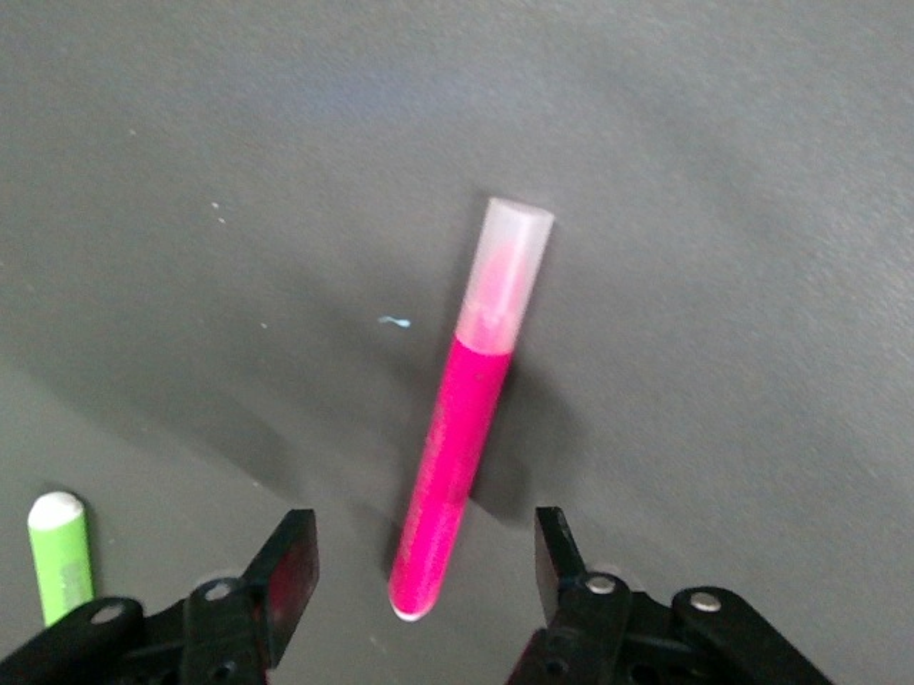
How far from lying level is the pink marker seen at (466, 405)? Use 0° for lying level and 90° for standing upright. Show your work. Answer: Ends: upper (523, 204); lower (406, 620)
Axis, lower to upper (right, down, forward): [0.24, -0.92, -0.32]
Up: [-0.19, 0.34, -0.92]
Result: 4 degrees
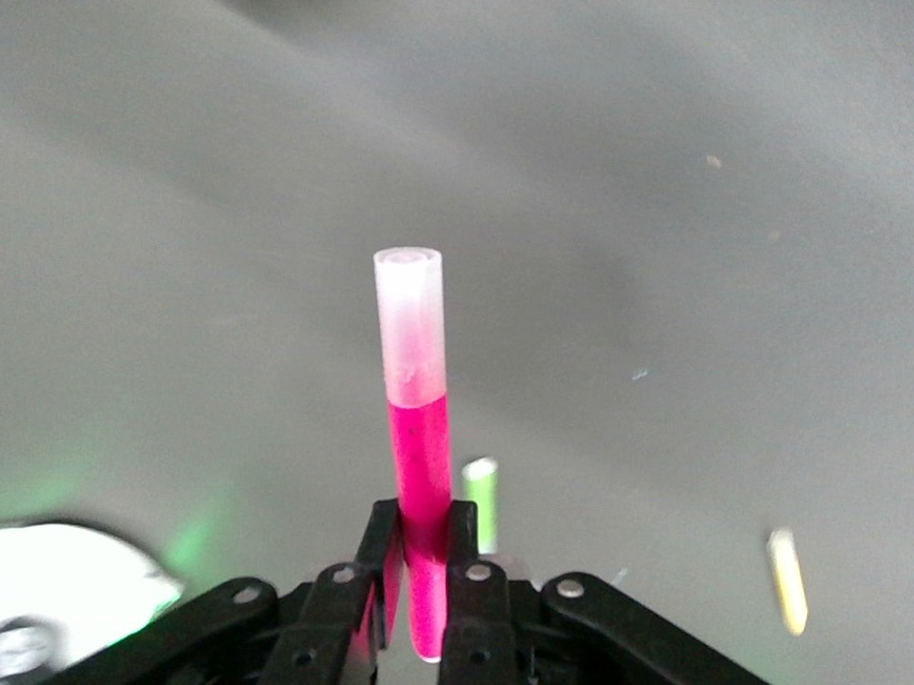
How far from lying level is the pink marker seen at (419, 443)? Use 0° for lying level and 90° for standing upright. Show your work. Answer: Ends: upper (409, 248); lower (430, 661)
Axis, lower to upper (right, down, forward): [-0.02, -0.94, -0.34]
Up: [-0.14, 0.60, -0.79]
Result: 17 degrees
